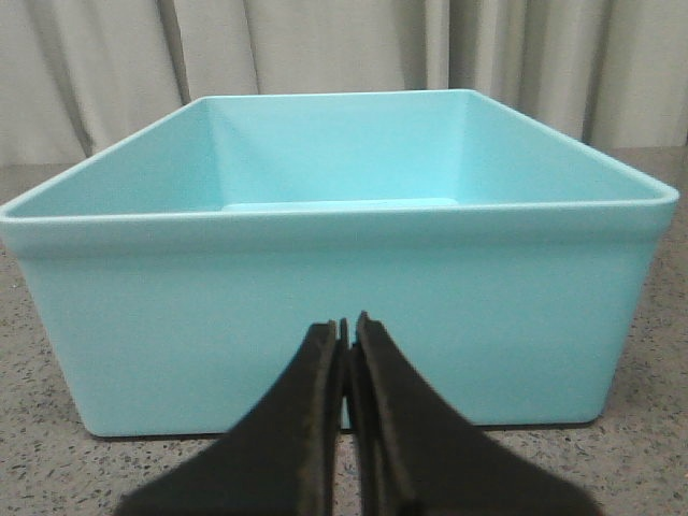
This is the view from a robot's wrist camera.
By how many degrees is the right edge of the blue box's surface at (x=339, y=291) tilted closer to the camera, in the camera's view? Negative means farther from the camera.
-1
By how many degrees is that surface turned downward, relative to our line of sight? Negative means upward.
33
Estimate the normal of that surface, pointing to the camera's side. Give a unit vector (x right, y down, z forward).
x=0.02, y=0.49, z=-0.87
